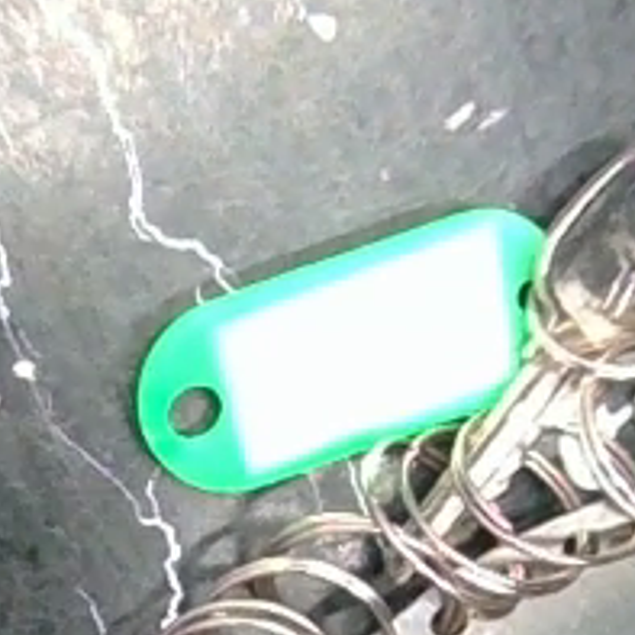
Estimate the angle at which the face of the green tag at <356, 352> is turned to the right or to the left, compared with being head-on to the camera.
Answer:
Right by 14°.
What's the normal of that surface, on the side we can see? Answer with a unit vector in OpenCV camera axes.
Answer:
[0.22, 0.04, -0.97]
